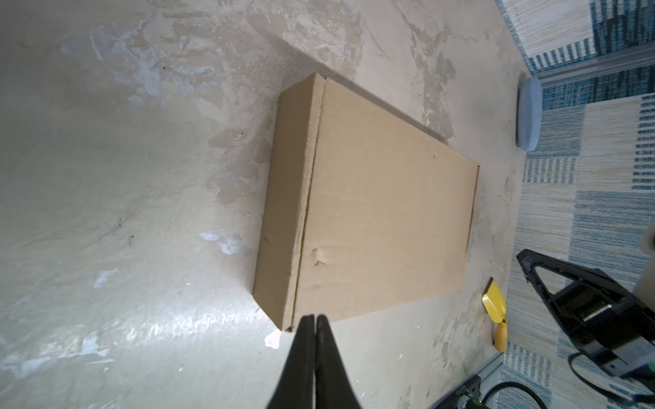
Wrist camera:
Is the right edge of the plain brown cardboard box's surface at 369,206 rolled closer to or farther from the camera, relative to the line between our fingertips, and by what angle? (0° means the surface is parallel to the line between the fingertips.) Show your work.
Normal (right, down, forward): [0.63, 0.09, -0.77]
Line between the fingertips: [1.00, 0.00, 0.07]
Result: farther from the camera by 35°
